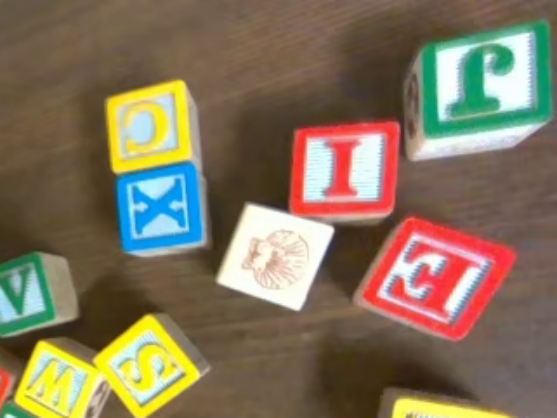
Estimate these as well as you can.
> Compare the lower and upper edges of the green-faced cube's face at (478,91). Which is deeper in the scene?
The upper edge
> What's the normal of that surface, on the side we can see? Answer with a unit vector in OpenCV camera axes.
(-0.05, -0.12, -0.99)
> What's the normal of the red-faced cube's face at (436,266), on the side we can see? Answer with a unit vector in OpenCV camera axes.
(-0.01, -0.15, -0.99)
